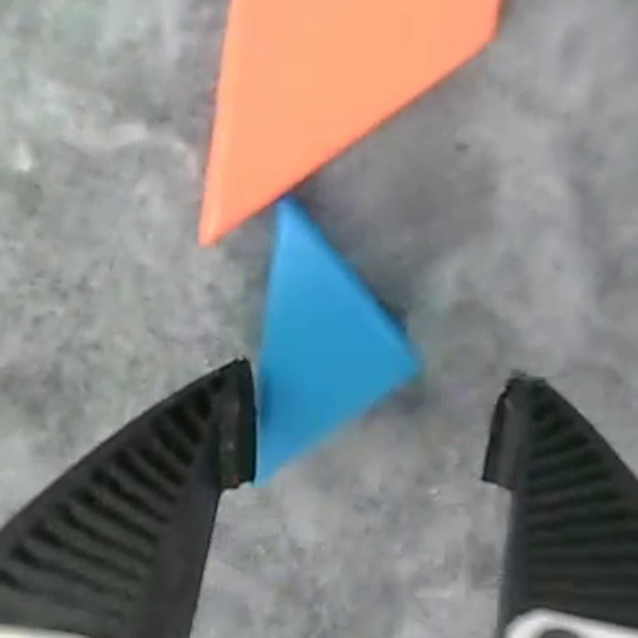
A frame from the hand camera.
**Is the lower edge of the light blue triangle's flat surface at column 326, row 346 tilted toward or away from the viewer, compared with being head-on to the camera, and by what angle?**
away by 25 degrees

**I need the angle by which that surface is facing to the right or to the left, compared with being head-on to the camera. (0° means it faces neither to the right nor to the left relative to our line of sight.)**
left by 3 degrees

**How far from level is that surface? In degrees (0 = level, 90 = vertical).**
7 degrees

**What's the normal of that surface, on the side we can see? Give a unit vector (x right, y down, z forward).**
[-0.05, 0.39, -0.92]

